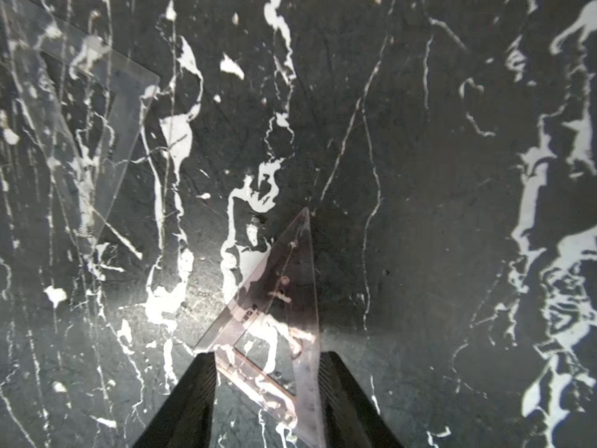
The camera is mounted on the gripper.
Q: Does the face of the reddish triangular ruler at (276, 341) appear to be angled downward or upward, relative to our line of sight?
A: down
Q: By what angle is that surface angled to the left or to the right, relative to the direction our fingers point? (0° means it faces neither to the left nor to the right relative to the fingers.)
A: left by 5°
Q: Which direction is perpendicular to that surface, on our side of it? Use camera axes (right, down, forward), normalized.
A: (0.02, 0.21, -0.98)
